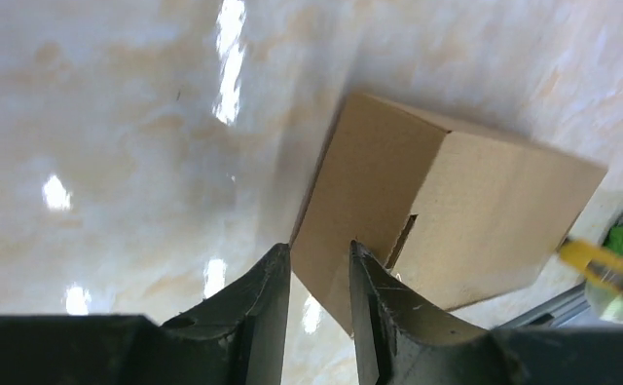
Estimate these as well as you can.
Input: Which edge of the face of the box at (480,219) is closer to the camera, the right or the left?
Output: the left edge
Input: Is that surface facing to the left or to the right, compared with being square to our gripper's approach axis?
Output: to the right
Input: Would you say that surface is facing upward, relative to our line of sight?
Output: no
